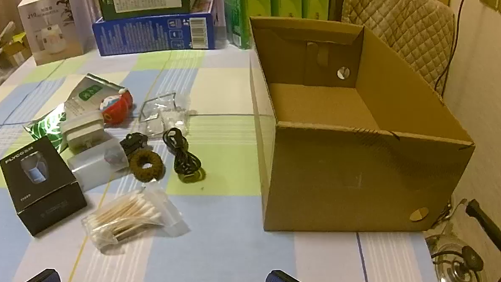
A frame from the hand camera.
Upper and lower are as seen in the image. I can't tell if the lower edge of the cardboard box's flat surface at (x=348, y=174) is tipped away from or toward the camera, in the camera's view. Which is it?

Away

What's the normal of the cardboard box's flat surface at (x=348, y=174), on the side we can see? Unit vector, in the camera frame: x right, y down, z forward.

[0.03, 0.58, -0.81]

